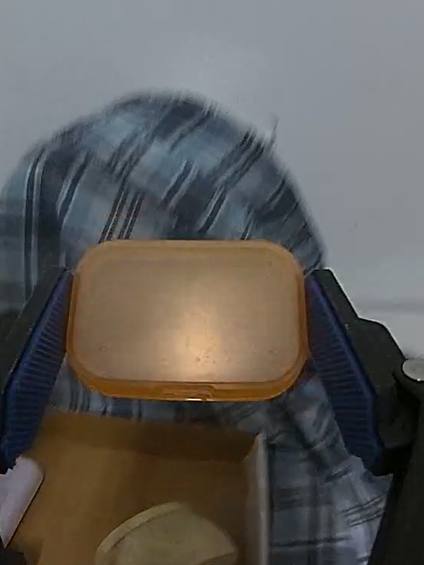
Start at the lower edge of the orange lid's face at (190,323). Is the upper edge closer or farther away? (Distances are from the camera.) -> Farther away.
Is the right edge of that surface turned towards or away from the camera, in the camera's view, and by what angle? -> 4 deg towards.
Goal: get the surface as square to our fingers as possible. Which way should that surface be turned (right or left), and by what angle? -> Turn it 7 deg right.
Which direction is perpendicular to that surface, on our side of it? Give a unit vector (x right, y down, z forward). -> (-0.02, -0.26, -0.97)
